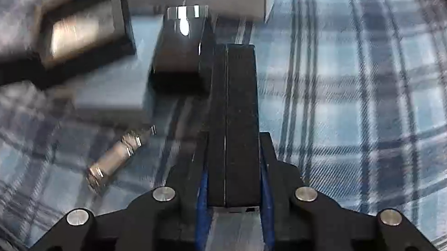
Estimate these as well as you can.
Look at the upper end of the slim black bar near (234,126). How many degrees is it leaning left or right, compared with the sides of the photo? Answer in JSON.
{"direction": "right", "degrees": 2}
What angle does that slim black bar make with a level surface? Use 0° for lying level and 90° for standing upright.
3 degrees
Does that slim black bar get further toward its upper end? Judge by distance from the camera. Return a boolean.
true
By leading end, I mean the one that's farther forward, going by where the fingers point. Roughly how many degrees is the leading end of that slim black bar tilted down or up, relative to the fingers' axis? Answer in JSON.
{"direction": "up", "degrees": 43}
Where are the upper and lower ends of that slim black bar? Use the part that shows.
(237,44) and (231,208)
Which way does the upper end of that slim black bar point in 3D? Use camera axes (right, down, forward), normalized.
x=0.05, y=-0.94, z=0.34
